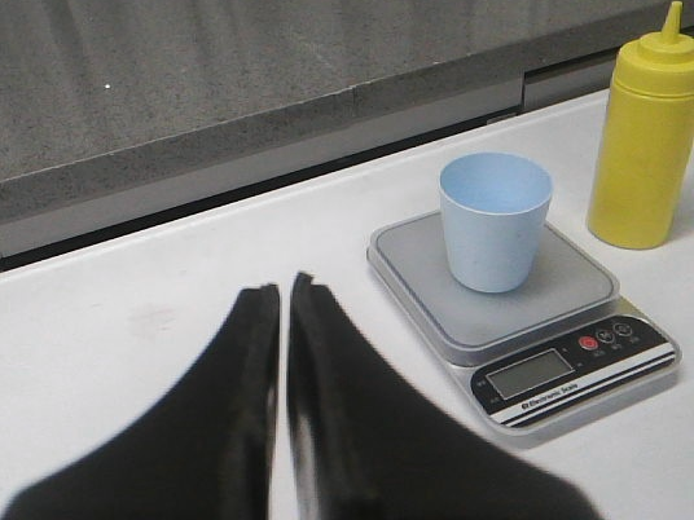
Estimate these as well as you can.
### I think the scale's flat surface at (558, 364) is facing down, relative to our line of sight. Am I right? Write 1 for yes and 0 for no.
0

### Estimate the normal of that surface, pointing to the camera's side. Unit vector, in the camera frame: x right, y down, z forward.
x=0.00, y=-0.70, z=-0.72

